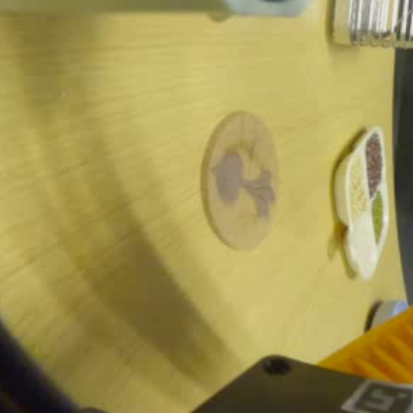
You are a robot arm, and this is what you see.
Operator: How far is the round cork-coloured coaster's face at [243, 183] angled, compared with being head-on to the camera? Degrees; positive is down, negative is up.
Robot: 1
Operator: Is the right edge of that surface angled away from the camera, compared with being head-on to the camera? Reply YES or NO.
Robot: YES
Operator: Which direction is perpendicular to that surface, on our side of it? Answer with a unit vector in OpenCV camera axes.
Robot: [0.81, 0.03, -0.58]
